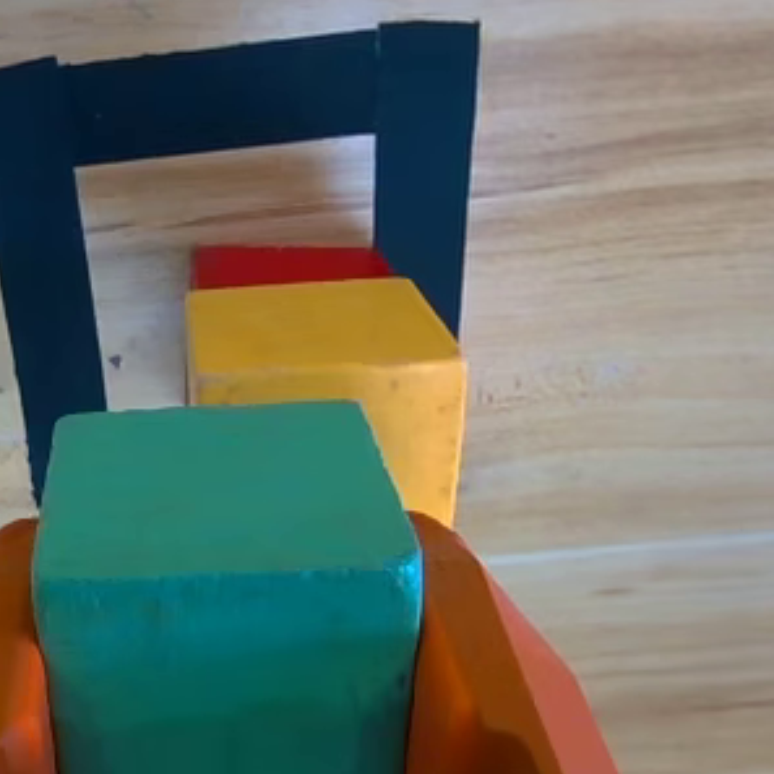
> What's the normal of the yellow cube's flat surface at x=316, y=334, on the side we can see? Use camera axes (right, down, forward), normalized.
(0.04, -0.90, -0.43)
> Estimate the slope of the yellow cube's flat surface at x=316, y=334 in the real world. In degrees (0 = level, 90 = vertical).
89 degrees
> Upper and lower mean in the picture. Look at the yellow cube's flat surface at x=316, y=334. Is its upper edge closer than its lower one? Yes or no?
no
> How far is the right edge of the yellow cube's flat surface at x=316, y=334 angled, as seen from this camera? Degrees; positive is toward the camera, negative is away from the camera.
0
